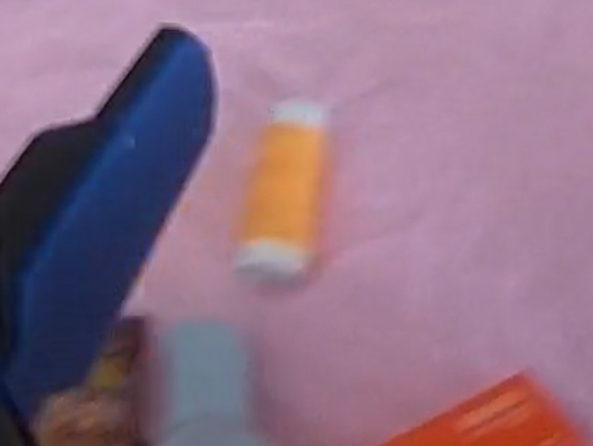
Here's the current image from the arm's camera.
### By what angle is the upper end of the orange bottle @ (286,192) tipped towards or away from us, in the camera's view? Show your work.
Ends: upper (304,101); lower (271,284)
Axis, lower to upper (right, down, forward): (0.16, -0.87, 0.47)
Result: Away from us by 30 degrees.

